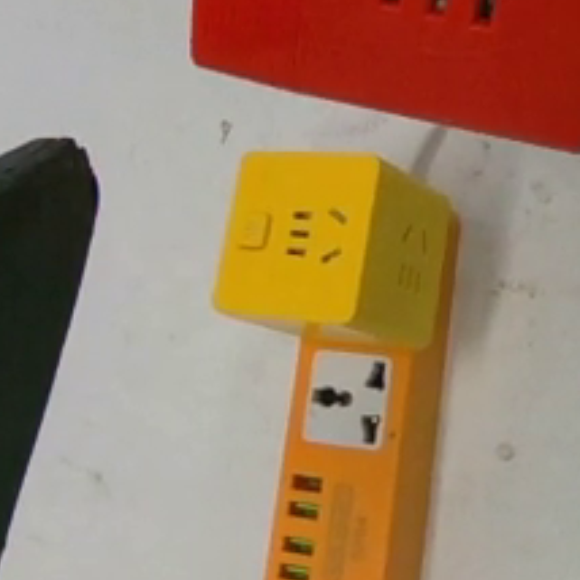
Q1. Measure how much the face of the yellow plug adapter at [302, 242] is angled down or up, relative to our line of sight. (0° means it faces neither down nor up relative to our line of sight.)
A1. up by 14°

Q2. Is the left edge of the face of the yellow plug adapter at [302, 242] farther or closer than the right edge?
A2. farther

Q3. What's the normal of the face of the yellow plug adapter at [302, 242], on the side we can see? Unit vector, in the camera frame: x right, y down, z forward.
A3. (-0.53, -0.17, -0.83)

